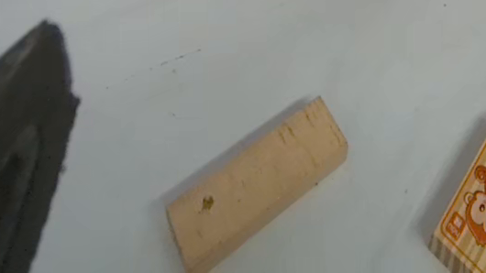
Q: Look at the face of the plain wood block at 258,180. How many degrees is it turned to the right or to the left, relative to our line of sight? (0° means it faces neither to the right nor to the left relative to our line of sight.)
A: Left by 1 degree
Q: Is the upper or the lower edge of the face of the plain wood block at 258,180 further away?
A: Upper
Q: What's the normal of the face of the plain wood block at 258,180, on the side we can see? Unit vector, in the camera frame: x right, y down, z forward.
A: x=-0.03, y=-0.41, z=-0.91
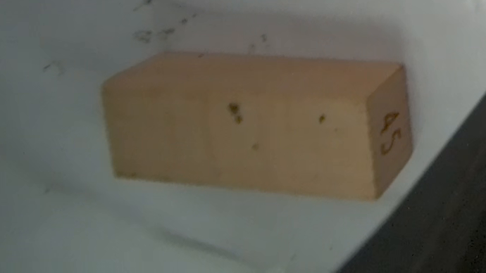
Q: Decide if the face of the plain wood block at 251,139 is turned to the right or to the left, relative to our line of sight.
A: Left
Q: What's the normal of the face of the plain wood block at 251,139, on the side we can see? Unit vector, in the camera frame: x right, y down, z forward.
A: x=-0.67, y=0.50, z=-0.55
